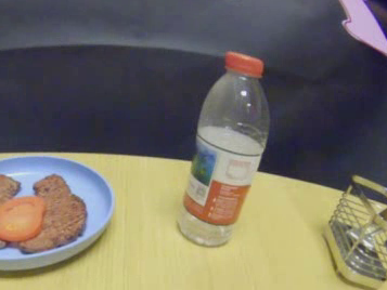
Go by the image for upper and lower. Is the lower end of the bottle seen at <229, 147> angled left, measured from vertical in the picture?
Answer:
yes
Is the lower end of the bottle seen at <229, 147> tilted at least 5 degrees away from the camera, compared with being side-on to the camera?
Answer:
yes
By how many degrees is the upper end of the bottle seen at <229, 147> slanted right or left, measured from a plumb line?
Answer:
1 degree right
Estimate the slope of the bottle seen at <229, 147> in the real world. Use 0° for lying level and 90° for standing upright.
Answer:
82 degrees
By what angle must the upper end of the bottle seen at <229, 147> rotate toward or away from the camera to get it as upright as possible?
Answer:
turn it 7 degrees toward the camera
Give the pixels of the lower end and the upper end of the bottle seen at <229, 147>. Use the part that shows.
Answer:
<200, 244> and <241, 53>
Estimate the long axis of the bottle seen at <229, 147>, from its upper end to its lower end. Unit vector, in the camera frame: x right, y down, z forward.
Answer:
[-0.21, 0.95, 0.25]
